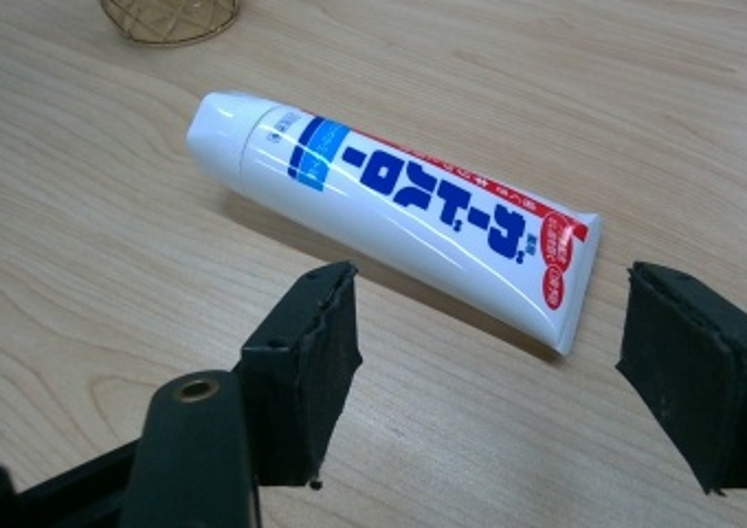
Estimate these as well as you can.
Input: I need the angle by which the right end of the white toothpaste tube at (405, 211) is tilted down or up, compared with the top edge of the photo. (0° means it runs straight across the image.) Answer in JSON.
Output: {"direction": "down", "degrees": 23}
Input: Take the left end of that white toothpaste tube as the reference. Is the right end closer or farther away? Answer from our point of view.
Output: closer
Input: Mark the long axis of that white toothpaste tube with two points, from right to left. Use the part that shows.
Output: (595, 293) and (194, 119)
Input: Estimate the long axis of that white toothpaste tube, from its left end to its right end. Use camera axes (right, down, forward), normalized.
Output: x=0.89, y=0.40, z=-0.20
